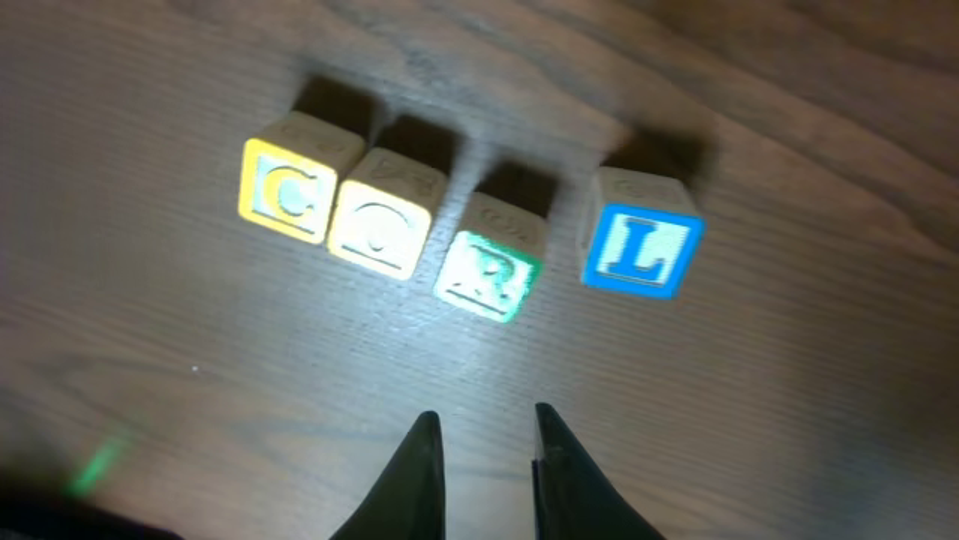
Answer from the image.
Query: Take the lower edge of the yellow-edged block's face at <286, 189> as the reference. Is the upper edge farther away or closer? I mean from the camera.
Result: Closer
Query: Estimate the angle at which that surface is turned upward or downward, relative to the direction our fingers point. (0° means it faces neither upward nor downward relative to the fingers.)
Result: 8 degrees down
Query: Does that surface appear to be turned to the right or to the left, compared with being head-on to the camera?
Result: Left
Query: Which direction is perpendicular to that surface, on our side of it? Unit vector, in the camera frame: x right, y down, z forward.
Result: [-0.11, 0.53, -0.84]
